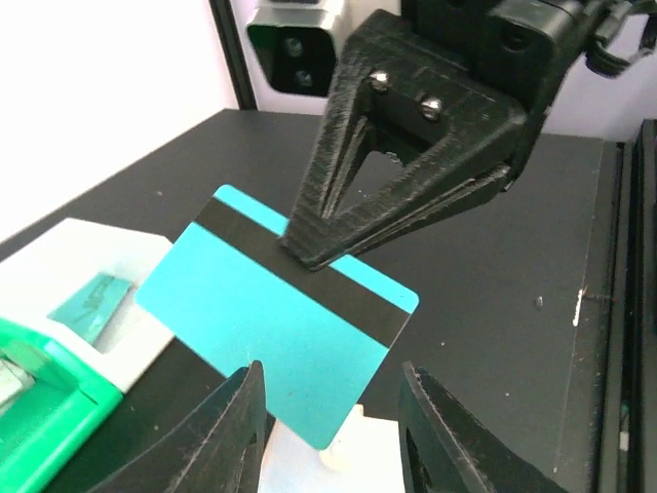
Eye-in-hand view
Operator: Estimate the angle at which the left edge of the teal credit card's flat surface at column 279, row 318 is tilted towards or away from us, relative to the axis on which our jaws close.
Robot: Away from us by 11 deg
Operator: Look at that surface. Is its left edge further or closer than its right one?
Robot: Further
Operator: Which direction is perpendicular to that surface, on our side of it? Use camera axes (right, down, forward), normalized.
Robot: (-0.20, -0.35, -0.92)
